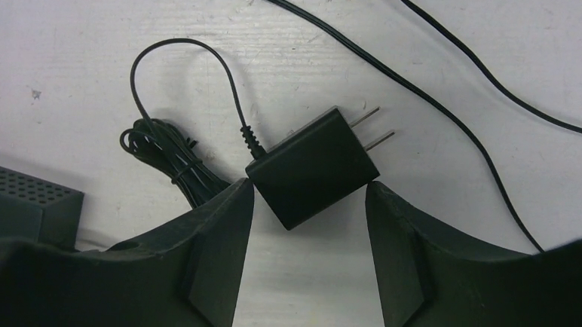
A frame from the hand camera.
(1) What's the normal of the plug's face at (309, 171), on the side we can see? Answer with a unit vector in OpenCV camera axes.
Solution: x=-0.04, y=0.22, z=-0.98
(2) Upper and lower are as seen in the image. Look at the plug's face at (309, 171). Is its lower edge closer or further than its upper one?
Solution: further
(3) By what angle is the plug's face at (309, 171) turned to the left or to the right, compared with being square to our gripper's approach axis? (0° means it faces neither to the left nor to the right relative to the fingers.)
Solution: right by 2°
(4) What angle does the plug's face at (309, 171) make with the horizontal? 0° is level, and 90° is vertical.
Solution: 4°
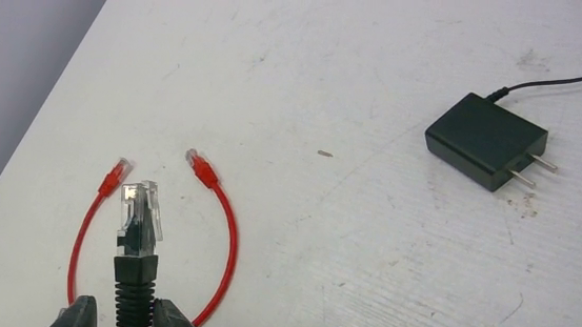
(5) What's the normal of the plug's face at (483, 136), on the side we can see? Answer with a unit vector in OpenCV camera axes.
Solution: x=-0.32, y=-0.47, z=-0.83
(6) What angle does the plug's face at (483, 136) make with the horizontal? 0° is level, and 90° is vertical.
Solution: 1°
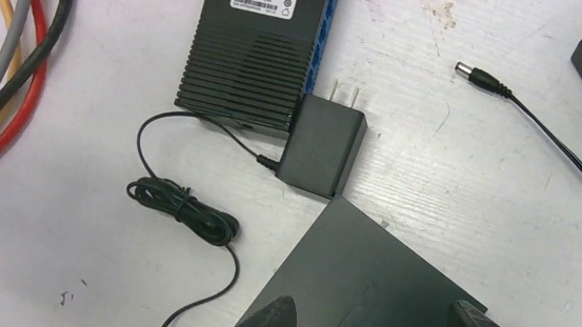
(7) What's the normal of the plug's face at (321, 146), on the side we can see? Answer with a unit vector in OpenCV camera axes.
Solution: x=-0.24, y=-0.21, z=-0.95
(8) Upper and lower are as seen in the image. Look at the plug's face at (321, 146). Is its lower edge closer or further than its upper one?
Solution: closer
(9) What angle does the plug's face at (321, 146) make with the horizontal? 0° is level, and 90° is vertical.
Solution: 1°
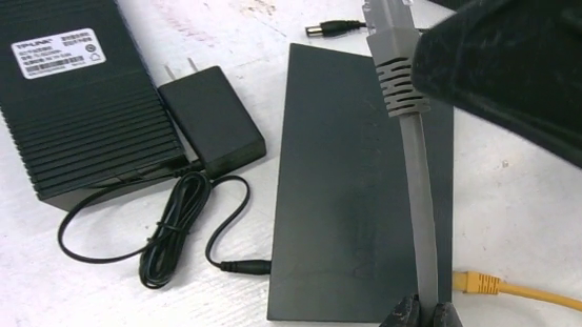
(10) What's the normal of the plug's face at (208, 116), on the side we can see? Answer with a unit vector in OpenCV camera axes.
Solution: x=-0.04, y=-0.36, z=-0.93
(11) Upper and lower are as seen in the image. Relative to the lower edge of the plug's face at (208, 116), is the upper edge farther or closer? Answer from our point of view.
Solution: farther
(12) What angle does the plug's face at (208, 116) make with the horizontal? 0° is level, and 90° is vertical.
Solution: 0°
